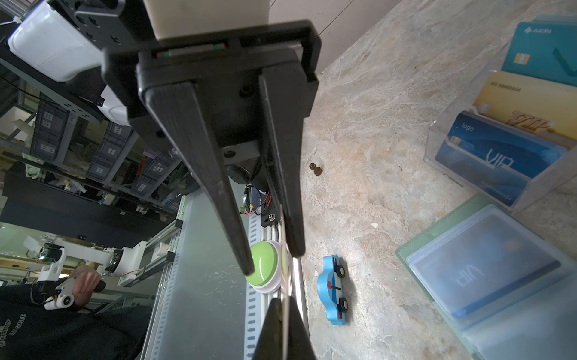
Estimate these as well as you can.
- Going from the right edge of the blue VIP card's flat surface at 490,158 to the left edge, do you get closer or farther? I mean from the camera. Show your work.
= Normal (right, down, forward): x=-0.94, y=0.22, z=-0.27
Result: Farther.
